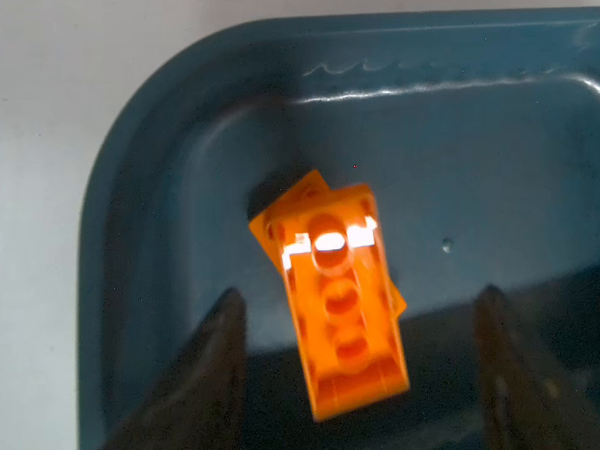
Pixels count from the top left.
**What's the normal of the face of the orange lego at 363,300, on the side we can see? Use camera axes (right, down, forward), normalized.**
x=0.07, y=0.13, z=-0.99

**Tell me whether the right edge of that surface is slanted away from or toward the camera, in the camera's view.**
Away

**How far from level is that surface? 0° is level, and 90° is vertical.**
4°

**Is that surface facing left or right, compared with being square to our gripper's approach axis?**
Right

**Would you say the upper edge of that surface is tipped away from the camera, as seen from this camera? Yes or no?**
No

